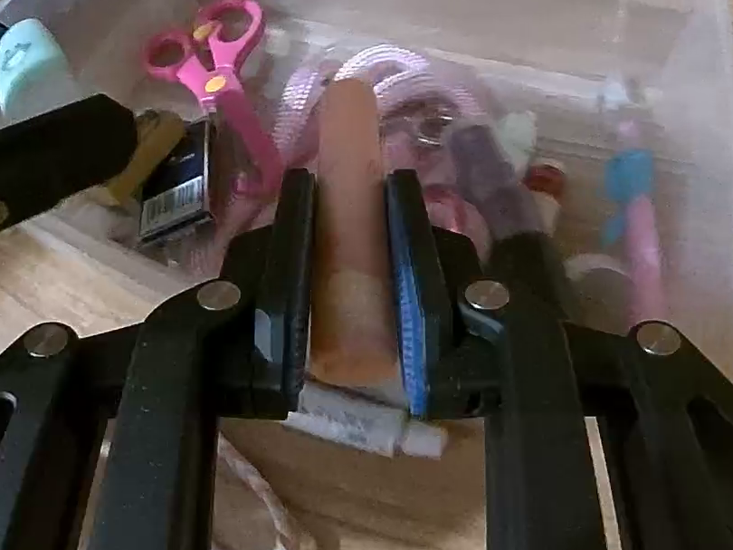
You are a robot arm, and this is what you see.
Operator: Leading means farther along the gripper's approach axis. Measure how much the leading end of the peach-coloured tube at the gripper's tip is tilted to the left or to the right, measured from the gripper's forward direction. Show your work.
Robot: Ends: upper (x=347, y=79); lower (x=355, y=385)
Axis, lower to upper (right, down, forward): [-0.04, -0.84, 0.54]
Fingers: [-0.04, -0.61, 0.79]
Result: left by 1 degree
